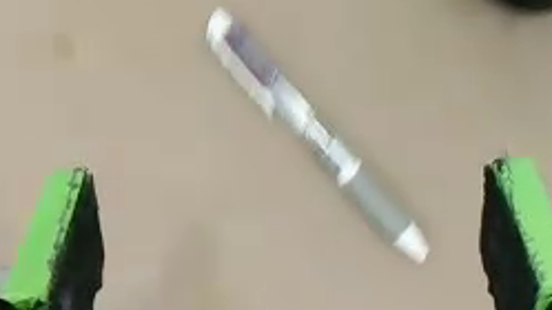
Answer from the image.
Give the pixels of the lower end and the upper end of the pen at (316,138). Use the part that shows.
(425,257) and (207,17)
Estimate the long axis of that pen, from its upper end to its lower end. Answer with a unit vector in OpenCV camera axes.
(0.67, 0.74, 0.05)
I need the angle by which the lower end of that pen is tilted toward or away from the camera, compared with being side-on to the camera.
4° away from the camera.
